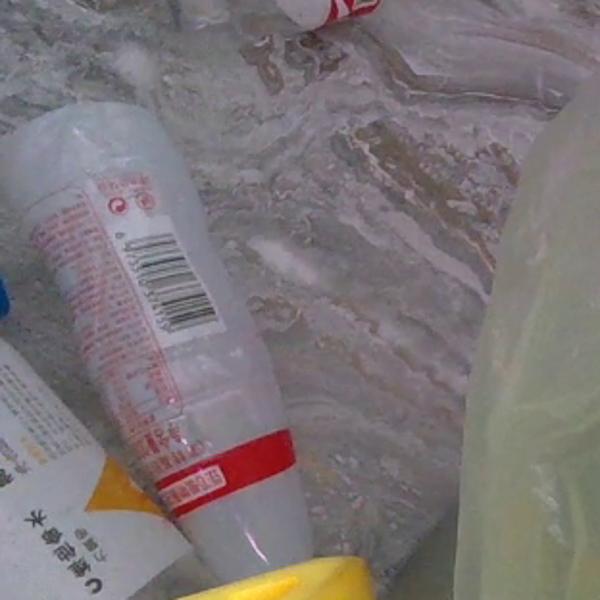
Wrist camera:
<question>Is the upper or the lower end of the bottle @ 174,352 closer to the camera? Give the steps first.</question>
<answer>Ends: lower 273,575; upper 68,106
Axis, upper to lower (right, down, forward): [0.37, 0.92, -0.15]
Result: The lower end</answer>
